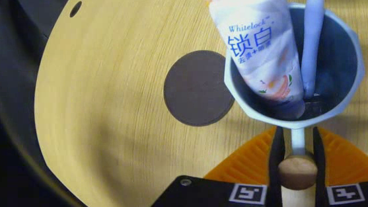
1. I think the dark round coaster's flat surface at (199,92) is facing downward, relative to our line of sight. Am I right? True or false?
False.
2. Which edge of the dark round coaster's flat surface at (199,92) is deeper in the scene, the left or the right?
Left.
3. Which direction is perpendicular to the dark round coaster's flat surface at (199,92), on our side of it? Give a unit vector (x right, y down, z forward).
(-0.53, -0.16, -0.83)
